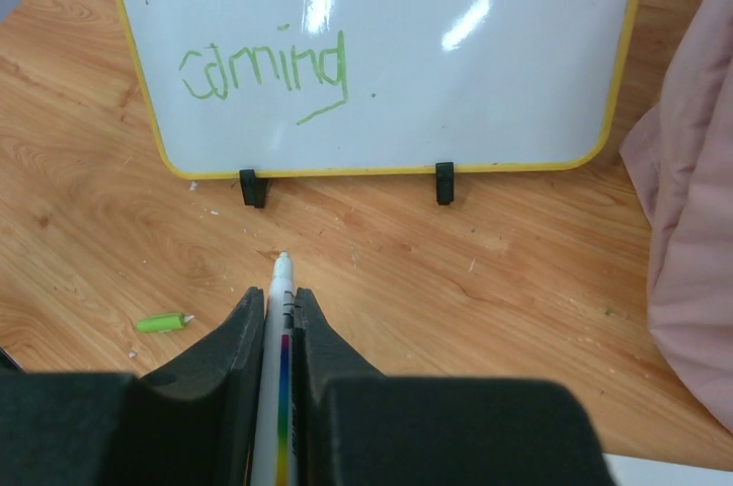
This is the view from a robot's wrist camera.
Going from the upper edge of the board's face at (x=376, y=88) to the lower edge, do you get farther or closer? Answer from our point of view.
Farther

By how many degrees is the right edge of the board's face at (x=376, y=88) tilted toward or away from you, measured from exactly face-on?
6 degrees toward me

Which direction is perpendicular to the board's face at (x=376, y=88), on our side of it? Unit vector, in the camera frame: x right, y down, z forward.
x=-0.12, y=0.50, z=-0.86

